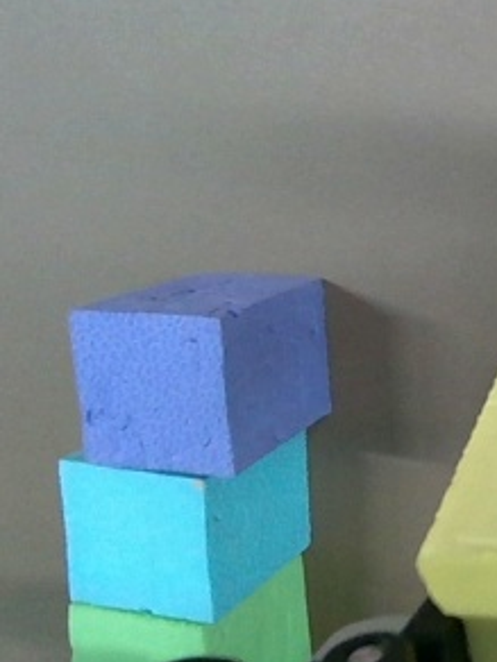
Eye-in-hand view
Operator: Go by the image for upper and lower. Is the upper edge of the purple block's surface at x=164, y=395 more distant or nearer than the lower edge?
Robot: nearer
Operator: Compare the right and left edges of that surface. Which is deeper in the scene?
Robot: the left edge
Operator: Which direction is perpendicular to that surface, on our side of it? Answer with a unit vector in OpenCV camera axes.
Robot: [-0.57, 0.28, -0.78]
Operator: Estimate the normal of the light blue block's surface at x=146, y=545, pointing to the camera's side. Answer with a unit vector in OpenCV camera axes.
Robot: [-0.51, 0.31, -0.80]
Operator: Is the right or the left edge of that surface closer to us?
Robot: the right edge
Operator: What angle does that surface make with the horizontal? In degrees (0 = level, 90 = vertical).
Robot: 7°
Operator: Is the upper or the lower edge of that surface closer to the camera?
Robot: the upper edge
